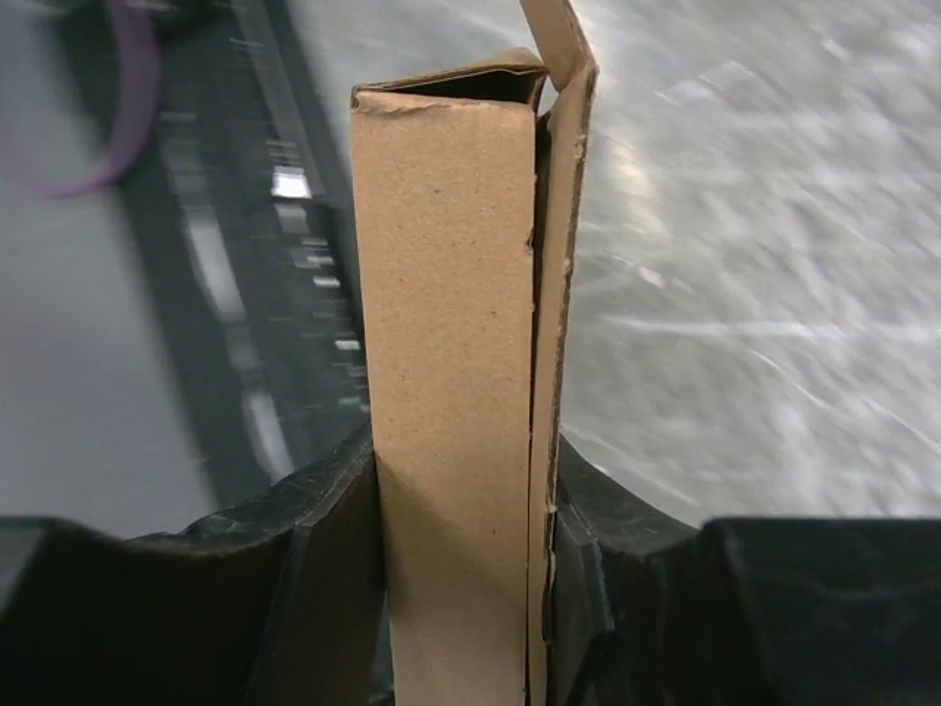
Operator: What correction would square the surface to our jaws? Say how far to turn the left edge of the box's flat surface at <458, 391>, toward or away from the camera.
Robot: Turn it toward the camera by 13°.
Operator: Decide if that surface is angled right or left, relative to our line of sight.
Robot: Left.
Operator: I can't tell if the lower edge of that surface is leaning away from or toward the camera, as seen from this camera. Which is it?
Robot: Away.
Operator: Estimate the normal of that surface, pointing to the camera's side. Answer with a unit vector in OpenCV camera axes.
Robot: x=-0.25, y=0.29, z=-0.92
